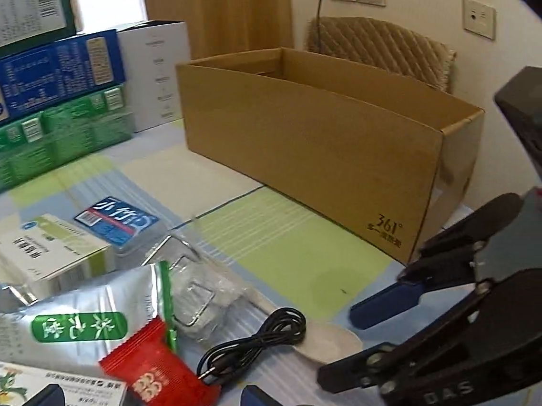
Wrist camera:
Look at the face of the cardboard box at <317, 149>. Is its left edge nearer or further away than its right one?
Further away.
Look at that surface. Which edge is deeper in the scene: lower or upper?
The lower edge.
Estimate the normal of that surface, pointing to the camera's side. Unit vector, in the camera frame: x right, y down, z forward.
(-0.68, 0.38, -0.63)
